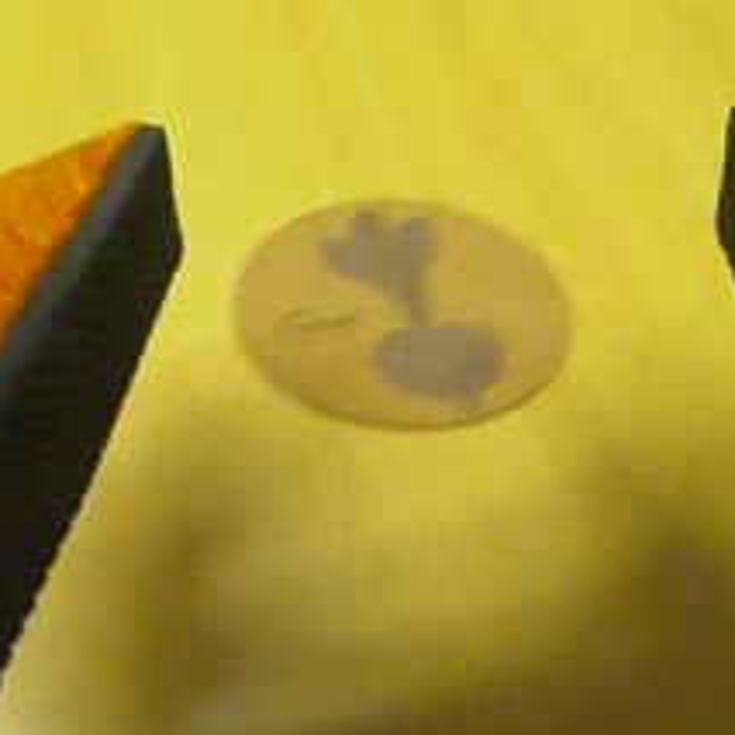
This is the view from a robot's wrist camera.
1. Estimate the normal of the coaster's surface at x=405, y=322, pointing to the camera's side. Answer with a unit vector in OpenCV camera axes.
x=0.11, y=-0.46, z=-0.88
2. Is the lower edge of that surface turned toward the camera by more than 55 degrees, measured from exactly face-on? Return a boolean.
false
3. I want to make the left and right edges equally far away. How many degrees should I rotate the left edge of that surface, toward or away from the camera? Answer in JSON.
{"turn": "away", "degrees": 9}
